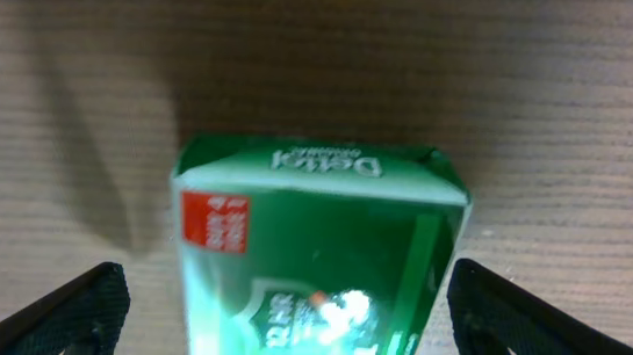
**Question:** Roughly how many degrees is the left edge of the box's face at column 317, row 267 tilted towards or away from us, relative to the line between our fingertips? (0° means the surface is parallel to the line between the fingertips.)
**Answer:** 0°

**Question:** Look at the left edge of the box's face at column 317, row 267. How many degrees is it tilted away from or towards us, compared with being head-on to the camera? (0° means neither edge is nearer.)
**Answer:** towards by 6°

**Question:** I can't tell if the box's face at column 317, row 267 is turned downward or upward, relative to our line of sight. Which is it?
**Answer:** down

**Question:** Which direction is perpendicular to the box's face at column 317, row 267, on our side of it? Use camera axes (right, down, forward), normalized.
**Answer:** x=0.09, y=0.43, z=-0.90

